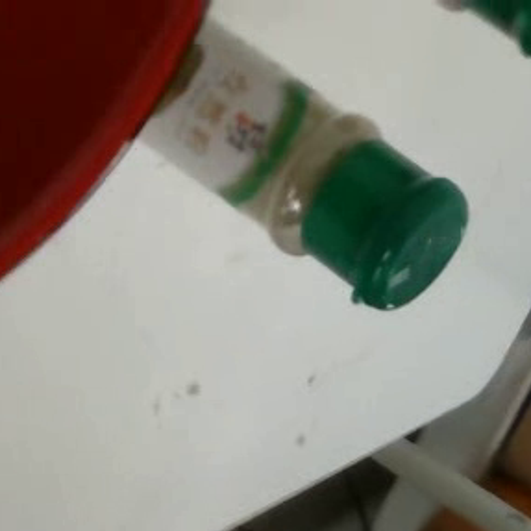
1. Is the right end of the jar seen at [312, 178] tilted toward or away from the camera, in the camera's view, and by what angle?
25° toward
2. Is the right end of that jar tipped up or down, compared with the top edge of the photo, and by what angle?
35° down
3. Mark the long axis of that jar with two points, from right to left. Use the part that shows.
[443, 269] and [167, 78]
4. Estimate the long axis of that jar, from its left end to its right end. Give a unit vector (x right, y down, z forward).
x=0.74, y=0.53, z=-0.41
